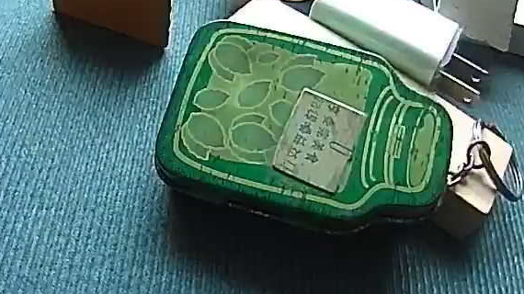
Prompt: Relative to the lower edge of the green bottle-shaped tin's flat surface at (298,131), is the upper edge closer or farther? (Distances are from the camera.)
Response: farther

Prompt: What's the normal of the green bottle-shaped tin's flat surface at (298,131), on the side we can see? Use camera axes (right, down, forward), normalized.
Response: (0.01, -0.34, -0.94)

